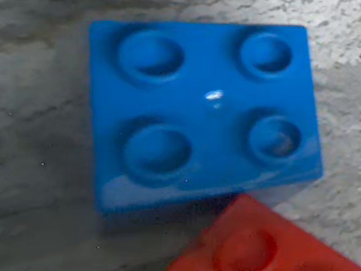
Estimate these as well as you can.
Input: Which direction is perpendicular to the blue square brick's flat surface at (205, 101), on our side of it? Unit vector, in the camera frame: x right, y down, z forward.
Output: [0.04, -0.24, -0.97]
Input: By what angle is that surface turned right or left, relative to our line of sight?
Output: Right by 4 degrees
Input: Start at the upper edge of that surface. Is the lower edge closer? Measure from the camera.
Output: Yep
